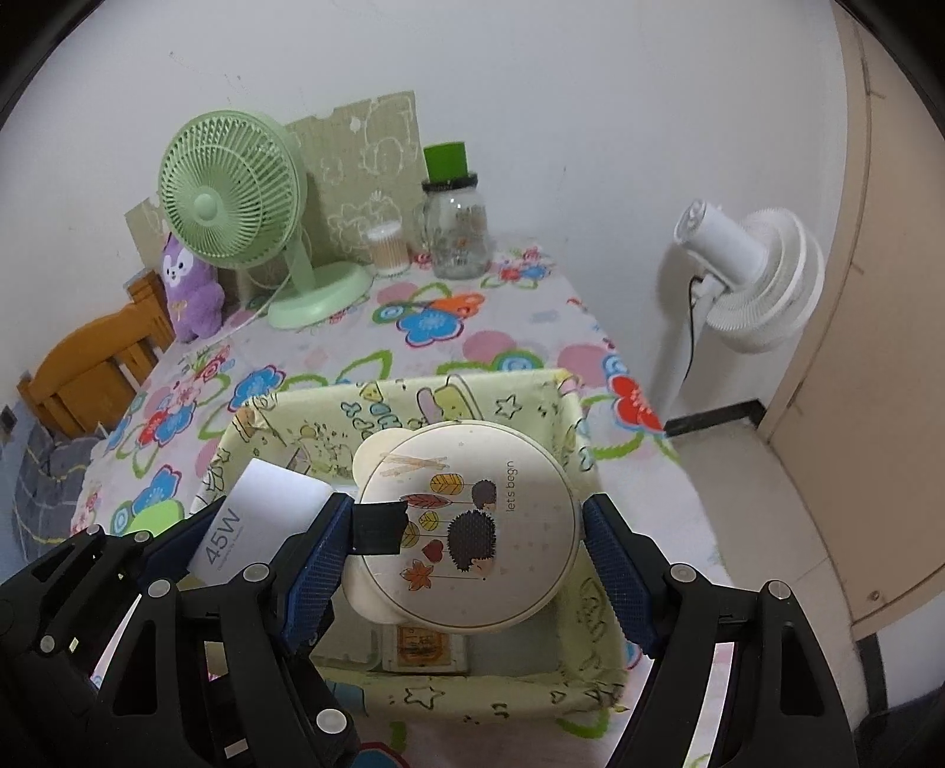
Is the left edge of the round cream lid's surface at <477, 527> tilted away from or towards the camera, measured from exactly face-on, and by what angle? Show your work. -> Normal (right, down, forward): x=0.00, y=-0.62, z=-0.79
Result: towards by 1 degree
